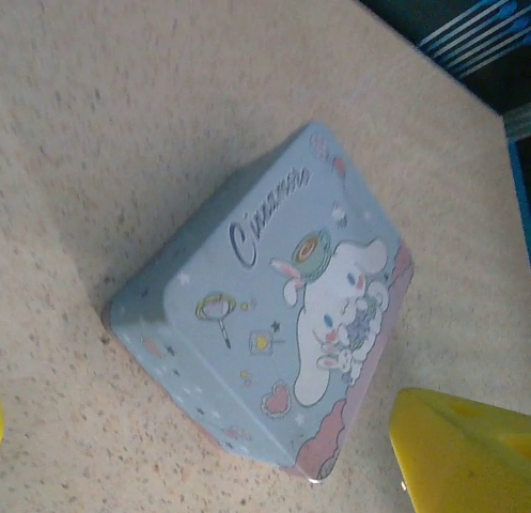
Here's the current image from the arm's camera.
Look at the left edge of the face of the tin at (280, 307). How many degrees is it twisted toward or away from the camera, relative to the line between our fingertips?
34 degrees toward
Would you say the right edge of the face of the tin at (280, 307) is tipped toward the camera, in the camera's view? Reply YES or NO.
NO
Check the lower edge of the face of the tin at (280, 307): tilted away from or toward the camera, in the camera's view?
Toward
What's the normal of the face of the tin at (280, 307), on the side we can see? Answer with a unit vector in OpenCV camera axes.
x=0.68, y=-0.20, z=-0.70
